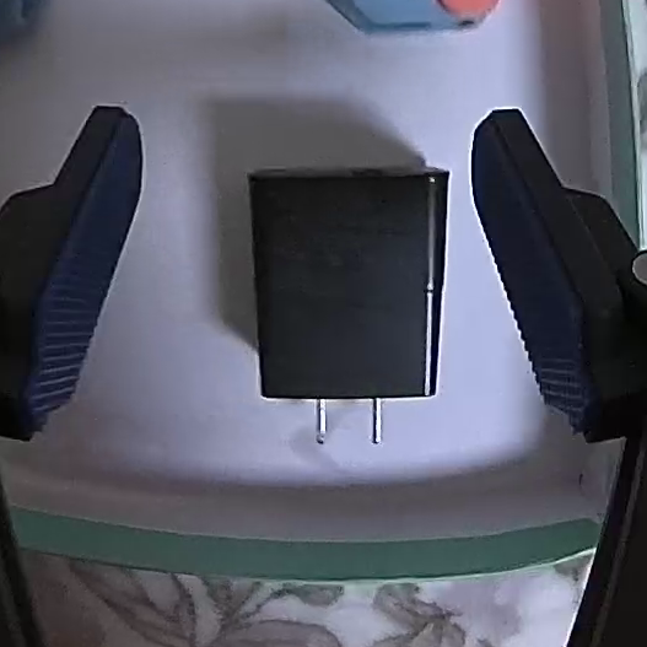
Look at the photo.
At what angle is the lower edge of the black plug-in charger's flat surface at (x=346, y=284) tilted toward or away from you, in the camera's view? away from me by 11 degrees
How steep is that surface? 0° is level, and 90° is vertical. 3 degrees
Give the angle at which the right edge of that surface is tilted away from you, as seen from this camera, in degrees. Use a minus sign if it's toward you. -1
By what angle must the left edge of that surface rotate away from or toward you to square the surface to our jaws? turn it toward me by 5 degrees
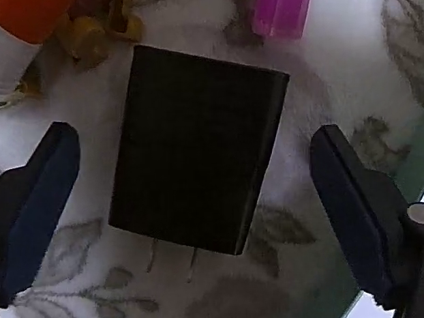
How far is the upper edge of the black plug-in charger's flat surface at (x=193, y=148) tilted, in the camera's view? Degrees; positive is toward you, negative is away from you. 11
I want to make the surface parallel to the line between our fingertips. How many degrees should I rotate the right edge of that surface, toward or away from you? turn it away from me by 7 degrees
